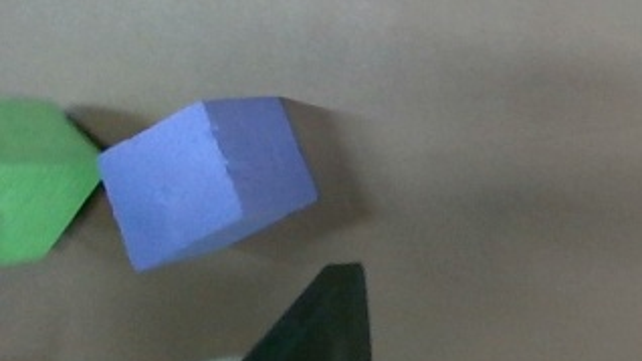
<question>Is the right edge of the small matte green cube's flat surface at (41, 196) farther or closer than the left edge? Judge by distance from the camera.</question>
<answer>farther</answer>
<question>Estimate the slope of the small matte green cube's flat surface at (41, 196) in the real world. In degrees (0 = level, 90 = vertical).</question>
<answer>88 deg</answer>
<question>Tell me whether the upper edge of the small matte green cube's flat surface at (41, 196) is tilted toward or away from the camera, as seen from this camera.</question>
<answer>toward the camera</answer>
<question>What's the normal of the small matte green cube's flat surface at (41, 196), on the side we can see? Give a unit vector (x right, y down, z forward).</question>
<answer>x=0.69, y=0.66, z=-0.30</answer>
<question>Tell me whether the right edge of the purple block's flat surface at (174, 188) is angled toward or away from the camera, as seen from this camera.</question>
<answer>toward the camera</answer>
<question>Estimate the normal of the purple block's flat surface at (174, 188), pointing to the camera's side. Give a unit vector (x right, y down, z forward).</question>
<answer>x=-0.51, y=0.09, z=-0.86</answer>
